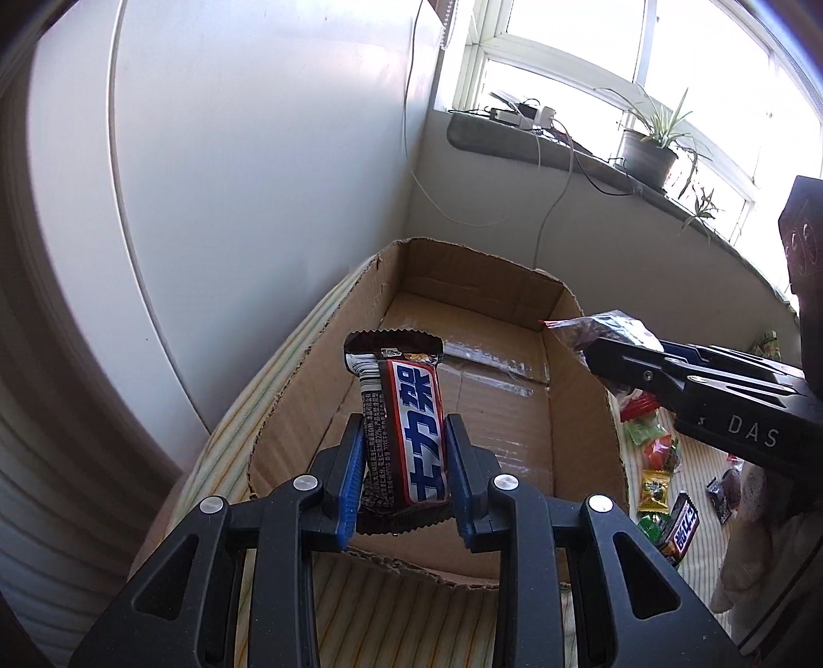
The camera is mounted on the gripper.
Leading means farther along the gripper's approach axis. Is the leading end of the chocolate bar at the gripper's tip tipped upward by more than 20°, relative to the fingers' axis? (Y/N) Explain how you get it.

Ends: upper (395, 329); lower (410, 532)
Axis, lower to upper (right, down, forward): (-0.09, -0.82, 0.56)
Fingers: (-0.03, -0.24, 0.97)
Result: Y

